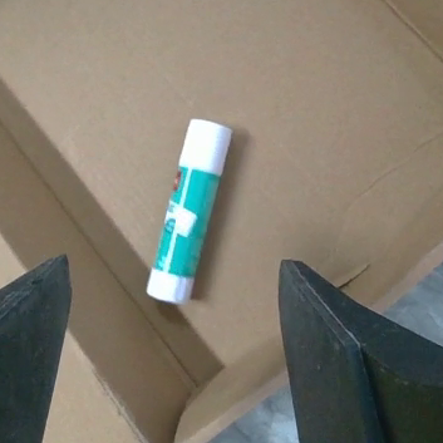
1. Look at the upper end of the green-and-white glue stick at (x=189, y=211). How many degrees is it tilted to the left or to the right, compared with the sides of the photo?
15° right
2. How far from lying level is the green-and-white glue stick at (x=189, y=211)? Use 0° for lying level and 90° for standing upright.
1°
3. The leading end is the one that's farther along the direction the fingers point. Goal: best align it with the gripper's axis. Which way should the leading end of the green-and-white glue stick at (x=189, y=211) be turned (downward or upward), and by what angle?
turn it 41° down
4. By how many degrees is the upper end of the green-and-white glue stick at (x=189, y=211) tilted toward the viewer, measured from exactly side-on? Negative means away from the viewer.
2
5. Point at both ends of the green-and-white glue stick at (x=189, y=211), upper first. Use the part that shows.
(x=213, y=122) and (x=164, y=301)
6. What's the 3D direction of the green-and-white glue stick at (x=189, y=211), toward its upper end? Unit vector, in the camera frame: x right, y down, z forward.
x=0.27, y=-0.96, z=-0.04
